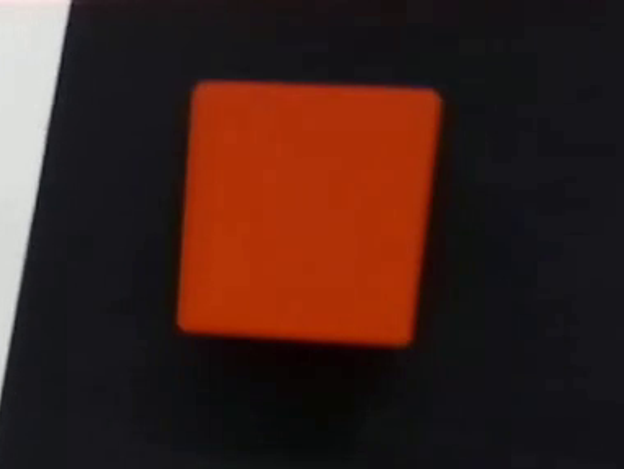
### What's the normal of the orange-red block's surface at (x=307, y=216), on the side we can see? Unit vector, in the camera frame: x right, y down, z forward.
[-0.03, -0.02, -1.00]

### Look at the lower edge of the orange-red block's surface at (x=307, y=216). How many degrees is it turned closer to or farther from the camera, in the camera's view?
closer to the camera by 2 degrees

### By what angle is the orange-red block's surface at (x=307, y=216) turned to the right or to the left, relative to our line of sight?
to the left by 2 degrees

